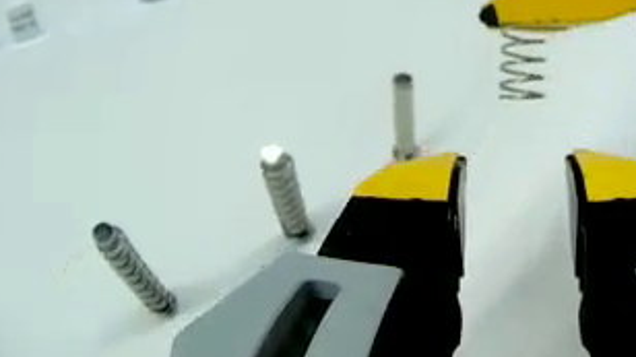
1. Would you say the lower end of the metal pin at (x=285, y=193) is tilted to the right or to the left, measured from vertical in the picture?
Right
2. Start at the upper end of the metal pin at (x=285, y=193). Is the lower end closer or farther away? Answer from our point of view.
Farther away
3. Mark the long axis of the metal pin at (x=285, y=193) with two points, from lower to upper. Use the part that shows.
(x=301, y=239) and (x=271, y=146)
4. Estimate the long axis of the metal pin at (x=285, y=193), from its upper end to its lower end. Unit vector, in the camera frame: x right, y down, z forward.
x=0.13, y=0.68, z=0.72
